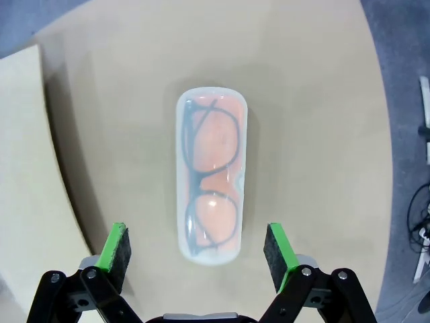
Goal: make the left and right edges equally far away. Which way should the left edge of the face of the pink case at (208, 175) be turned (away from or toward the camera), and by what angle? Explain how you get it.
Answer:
Normal (right, down, forward): (-0.09, 0.20, -0.98)
Result: turn it toward the camera by 7 degrees
